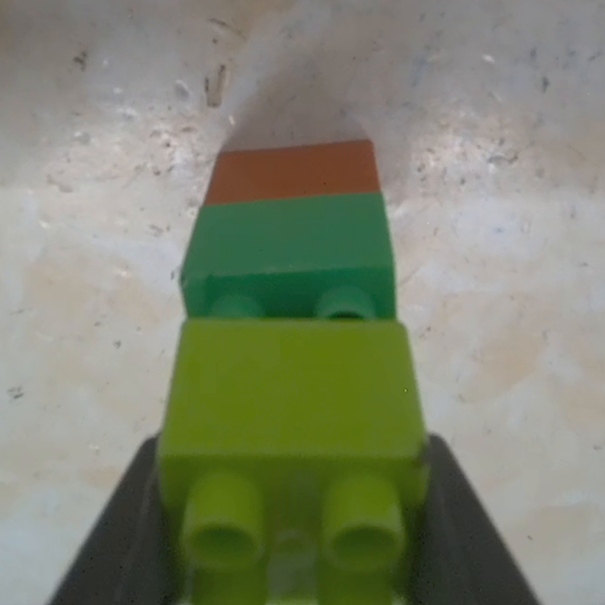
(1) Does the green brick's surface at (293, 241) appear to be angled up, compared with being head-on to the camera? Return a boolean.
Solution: True
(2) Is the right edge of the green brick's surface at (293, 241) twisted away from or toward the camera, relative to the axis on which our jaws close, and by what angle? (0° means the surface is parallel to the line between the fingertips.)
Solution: 5 deg toward
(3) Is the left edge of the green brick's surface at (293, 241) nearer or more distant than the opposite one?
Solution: More distant
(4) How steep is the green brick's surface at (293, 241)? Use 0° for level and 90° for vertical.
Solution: 89 deg
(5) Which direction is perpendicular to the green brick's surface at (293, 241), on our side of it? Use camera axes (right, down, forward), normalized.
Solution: x=-0.07, y=-0.79, z=-0.61
